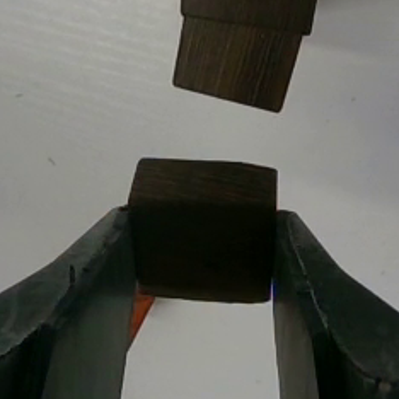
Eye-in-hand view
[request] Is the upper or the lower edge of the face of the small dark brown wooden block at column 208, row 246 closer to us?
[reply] The upper edge.
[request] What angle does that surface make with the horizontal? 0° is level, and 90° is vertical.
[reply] 7 deg.
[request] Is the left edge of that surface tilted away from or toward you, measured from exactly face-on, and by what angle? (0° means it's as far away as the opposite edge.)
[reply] 8 deg away from me.
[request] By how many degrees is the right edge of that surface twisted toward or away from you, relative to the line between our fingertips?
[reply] 4 deg toward me.
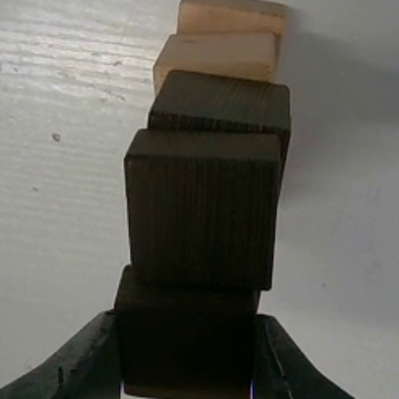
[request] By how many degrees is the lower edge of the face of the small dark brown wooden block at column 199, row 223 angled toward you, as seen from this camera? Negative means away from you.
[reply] -31
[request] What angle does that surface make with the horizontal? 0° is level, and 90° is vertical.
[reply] 0 deg.
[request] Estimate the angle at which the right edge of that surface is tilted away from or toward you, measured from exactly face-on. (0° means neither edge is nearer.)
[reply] 7 deg toward me.
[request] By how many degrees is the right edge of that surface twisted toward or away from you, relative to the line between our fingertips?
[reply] 5 deg toward me.
